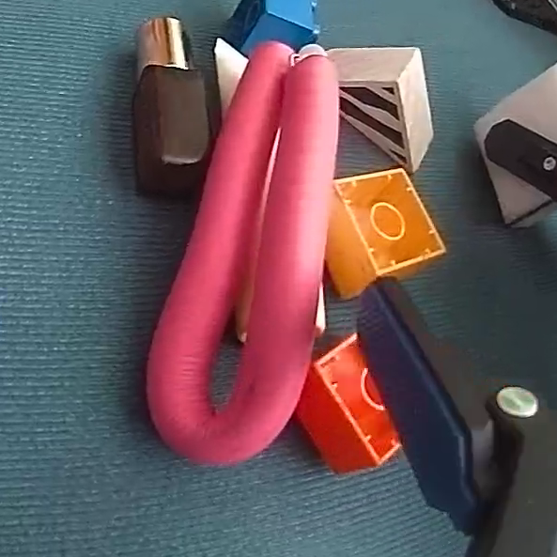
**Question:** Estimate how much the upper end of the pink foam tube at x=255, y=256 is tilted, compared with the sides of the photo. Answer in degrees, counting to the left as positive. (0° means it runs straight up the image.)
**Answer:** -11

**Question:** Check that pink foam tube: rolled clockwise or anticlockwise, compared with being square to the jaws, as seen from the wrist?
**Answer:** Clockwise

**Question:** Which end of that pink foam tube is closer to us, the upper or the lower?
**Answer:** Lower

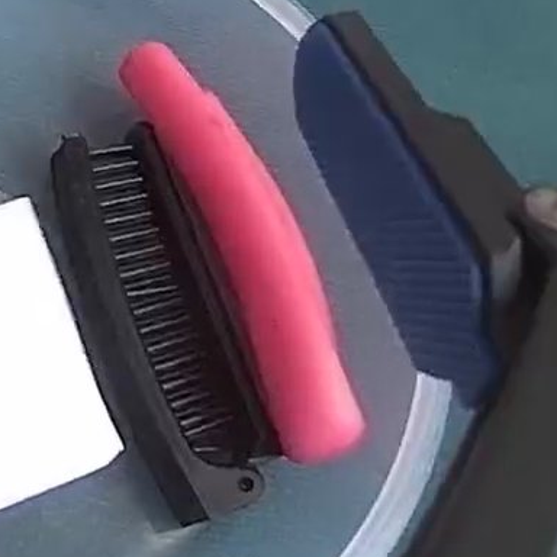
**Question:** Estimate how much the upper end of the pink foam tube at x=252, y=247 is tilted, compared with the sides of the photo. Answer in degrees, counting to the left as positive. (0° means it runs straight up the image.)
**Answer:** 24

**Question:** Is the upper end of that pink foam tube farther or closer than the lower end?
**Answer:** Farther

